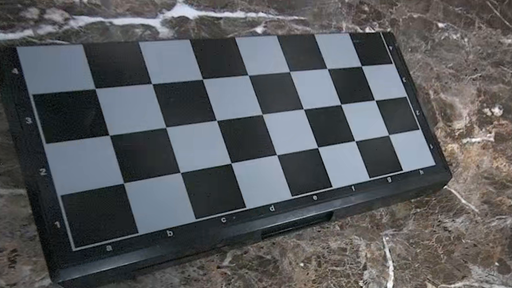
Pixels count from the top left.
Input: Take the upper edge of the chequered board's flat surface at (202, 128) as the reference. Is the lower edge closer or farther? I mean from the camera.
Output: Closer
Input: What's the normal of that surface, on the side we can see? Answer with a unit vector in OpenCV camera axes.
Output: (0.01, -0.55, -0.84)
